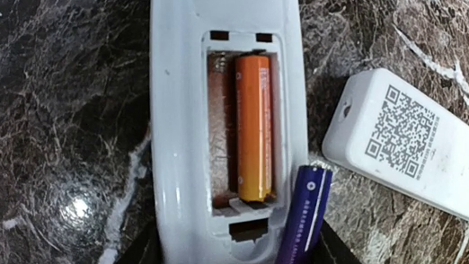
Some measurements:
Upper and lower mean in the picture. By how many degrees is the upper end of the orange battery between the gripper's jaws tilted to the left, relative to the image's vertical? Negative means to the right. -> 1
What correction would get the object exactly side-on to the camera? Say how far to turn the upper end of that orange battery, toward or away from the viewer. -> Turn it 4° away from the viewer
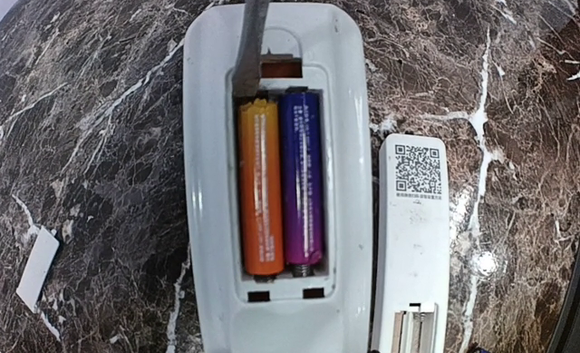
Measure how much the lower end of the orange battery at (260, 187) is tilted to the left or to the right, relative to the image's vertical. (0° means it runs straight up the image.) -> 2° right
